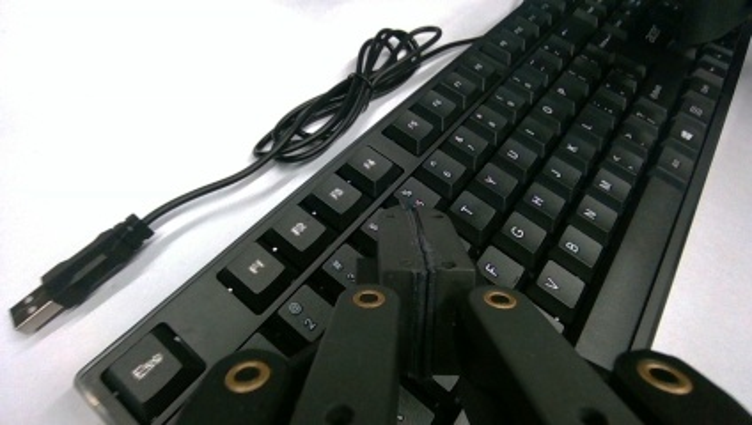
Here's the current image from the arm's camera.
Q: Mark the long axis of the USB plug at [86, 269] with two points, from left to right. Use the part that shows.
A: [15, 327] and [143, 222]
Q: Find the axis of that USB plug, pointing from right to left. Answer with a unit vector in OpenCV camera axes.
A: x=-0.61, y=0.69, z=-0.39
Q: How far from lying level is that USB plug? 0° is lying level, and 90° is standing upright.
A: 7 deg
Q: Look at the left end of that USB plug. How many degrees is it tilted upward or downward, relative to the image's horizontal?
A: Downward by 39 deg
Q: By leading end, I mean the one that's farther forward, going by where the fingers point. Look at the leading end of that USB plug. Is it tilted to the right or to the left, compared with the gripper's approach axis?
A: To the right
